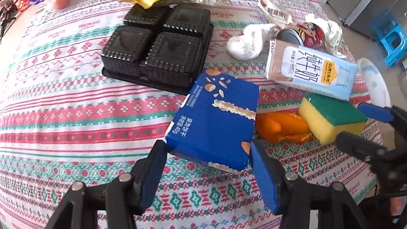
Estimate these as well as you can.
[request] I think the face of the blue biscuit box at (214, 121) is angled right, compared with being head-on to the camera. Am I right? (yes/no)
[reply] Yes.
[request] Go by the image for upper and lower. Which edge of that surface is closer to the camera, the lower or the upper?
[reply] Lower.
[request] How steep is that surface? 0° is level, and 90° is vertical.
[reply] 19 degrees.
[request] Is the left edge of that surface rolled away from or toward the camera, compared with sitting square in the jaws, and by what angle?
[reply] Toward by 9 degrees.
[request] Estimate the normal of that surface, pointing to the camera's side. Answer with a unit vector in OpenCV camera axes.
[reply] [0.15, -0.60, -0.78]
